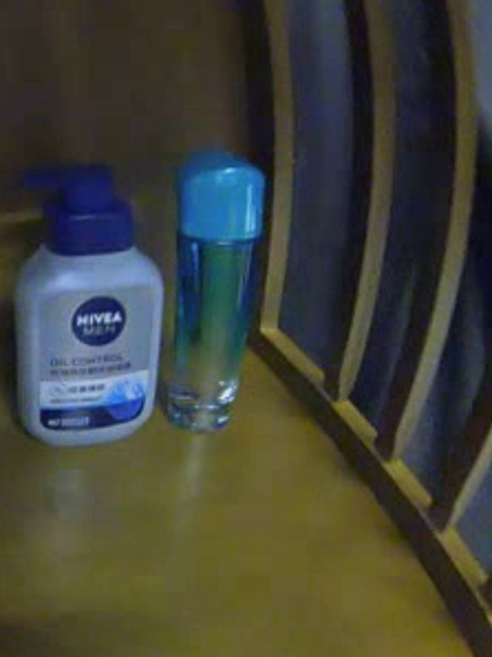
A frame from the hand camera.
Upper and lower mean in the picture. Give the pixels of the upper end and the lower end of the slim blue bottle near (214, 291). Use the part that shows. (219, 151) and (193, 430)
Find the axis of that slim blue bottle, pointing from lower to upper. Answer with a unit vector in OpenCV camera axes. [0.14, -0.85, -0.50]
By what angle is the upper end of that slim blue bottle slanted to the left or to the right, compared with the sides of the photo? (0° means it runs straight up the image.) to the right by 5 deg
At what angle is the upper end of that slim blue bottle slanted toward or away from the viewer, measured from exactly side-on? toward the viewer by 29 deg
